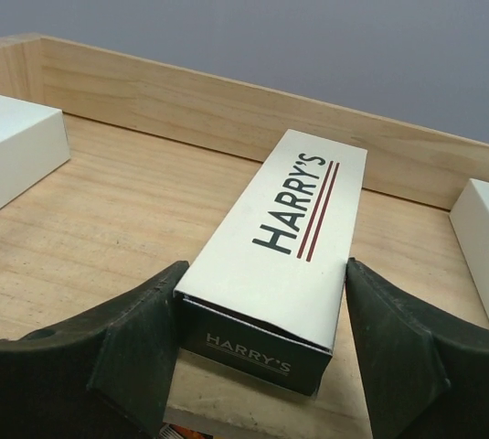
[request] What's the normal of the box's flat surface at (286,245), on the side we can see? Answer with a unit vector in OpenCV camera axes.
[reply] (0.12, -0.80, -0.59)
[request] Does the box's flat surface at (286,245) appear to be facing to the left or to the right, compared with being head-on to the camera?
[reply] right
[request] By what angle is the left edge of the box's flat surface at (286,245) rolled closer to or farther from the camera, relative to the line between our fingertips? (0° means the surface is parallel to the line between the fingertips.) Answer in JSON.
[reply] {"direction": "closer", "degrees": 10}
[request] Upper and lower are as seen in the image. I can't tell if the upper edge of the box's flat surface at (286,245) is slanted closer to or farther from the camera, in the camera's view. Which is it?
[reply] farther
